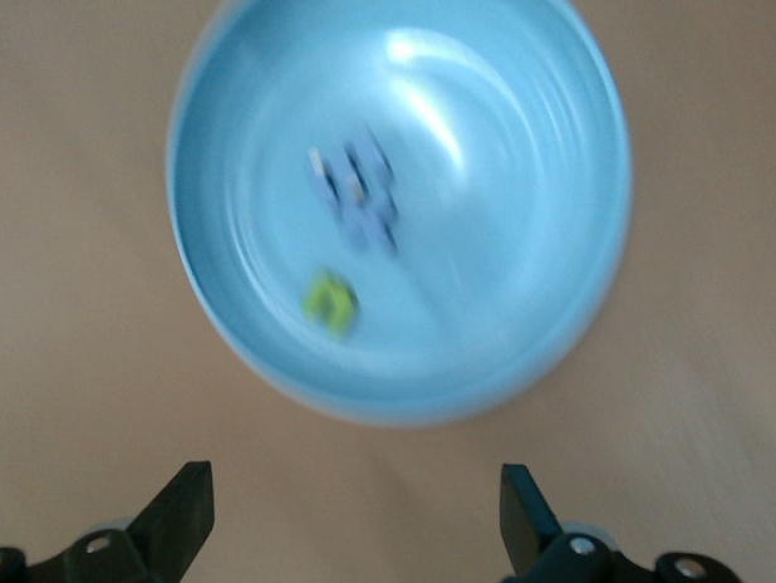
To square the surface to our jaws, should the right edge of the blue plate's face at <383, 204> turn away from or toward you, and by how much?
Turn it 14° away from me.
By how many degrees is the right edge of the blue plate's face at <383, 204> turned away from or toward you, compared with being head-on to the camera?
15° toward.
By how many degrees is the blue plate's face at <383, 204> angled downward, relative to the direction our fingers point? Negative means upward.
6
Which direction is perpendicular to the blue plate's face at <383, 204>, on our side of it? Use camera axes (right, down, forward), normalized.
(-0.25, 0.16, -0.96)
